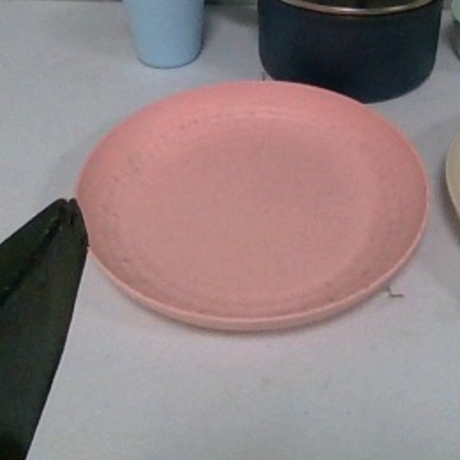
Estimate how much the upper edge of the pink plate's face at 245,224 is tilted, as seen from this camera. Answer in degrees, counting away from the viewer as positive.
46
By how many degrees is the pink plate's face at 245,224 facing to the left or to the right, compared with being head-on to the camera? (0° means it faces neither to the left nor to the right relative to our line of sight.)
2° left
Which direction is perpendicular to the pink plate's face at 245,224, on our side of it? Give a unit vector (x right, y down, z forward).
[-0.03, -0.71, -0.70]
